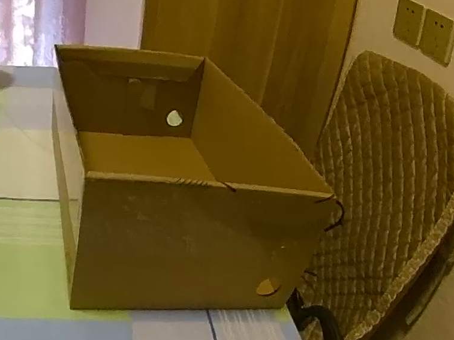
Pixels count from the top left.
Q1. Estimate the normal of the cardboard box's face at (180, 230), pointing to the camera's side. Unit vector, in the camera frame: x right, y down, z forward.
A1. (0.34, 0.51, -0.79)

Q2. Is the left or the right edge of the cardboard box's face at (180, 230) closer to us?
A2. the left edge

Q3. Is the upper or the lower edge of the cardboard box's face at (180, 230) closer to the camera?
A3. the upper edge

